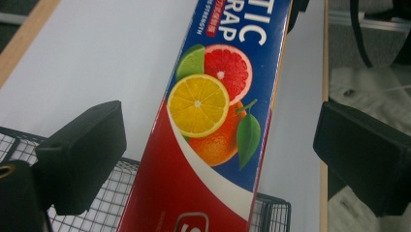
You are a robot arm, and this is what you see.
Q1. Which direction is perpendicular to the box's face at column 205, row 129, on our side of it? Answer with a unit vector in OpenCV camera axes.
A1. [-0.09, -0.26, -0.96]

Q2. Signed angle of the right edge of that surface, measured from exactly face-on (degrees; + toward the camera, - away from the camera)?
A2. 5

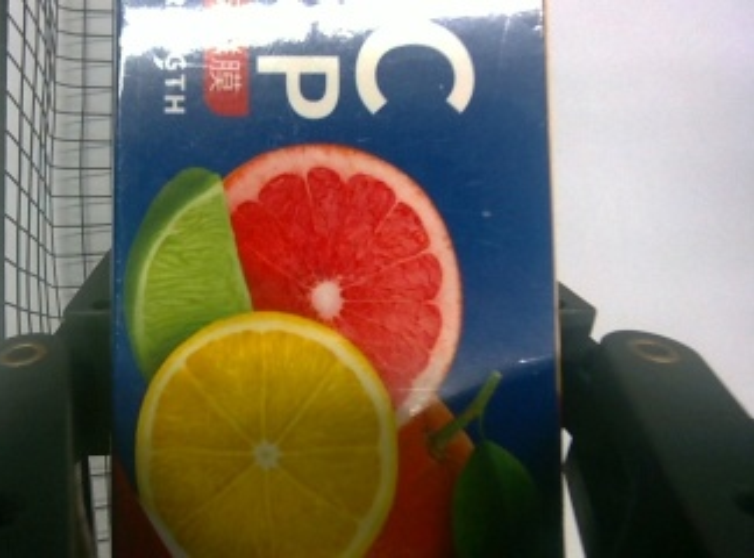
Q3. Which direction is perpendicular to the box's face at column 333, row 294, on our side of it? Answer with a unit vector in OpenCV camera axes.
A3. [0.20, -0.12, -0.97]

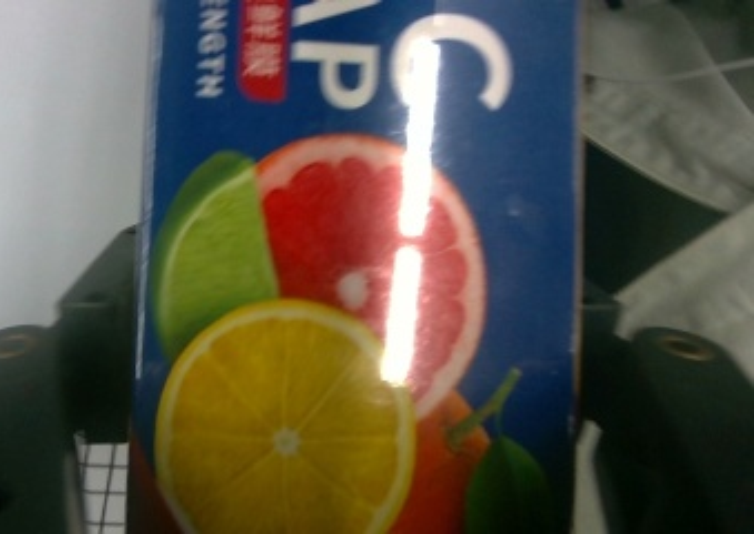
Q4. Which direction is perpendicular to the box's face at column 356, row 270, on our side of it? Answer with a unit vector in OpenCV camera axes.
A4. [0.20, 0.06, -0.98]

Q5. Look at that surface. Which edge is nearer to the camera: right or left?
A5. left

